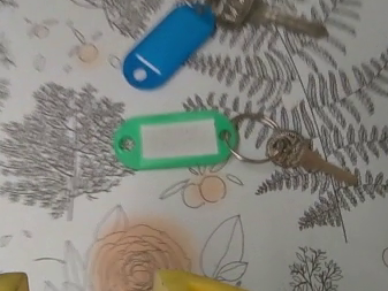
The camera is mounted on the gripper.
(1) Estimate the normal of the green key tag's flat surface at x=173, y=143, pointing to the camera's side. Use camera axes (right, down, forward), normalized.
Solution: x=0.00, y=-0.19, z=-0.98
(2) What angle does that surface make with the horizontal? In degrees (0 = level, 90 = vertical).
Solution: 7 degrees.
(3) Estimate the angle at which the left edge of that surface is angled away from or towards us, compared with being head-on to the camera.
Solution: 3 degrees away.
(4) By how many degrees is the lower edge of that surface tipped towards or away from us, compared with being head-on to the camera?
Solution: 11 degrees towards.
